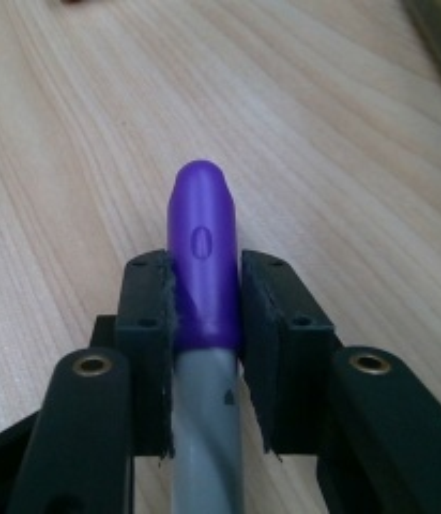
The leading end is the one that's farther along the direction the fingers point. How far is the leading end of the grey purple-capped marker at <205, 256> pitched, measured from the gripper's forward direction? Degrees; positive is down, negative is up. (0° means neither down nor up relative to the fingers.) -47
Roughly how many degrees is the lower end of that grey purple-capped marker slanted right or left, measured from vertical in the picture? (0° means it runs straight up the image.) 3 deg right.
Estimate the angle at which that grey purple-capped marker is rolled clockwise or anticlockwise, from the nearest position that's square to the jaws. 2 deg anticlockwise.
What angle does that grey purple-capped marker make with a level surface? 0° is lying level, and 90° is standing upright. 3 deg.
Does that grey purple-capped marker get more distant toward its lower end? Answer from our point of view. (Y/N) N
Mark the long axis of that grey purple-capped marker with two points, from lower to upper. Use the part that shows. <210, 350> and <199, 161>
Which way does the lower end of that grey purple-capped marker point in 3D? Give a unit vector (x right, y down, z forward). [0.07, 0.91, -0.42]
